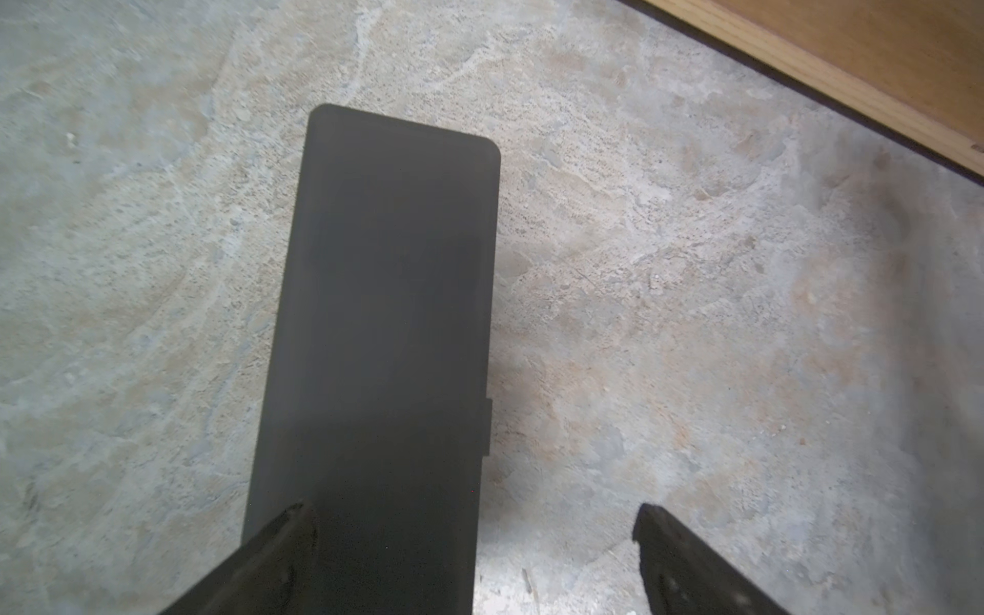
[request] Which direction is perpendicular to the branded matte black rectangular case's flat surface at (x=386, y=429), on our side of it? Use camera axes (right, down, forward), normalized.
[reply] x=0.24, y=-0.25, z=-0.94
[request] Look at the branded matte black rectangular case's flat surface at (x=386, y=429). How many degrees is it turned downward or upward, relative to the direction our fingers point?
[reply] 39 degrees upward
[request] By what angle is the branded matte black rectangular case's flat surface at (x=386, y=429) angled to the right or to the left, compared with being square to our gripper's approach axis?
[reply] 15 degrees to the right
